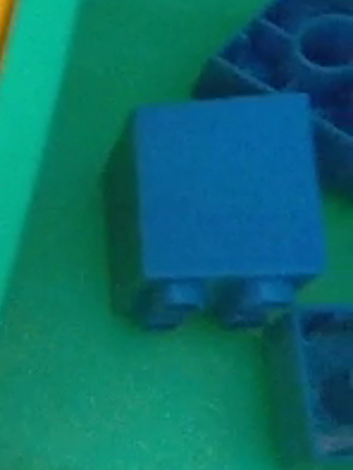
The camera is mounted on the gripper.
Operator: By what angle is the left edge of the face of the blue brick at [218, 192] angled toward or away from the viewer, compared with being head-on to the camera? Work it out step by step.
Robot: Normal (right, down, forward): x=0.20, y=-0.30, z=-0.93
Result: 14 degrees toward.
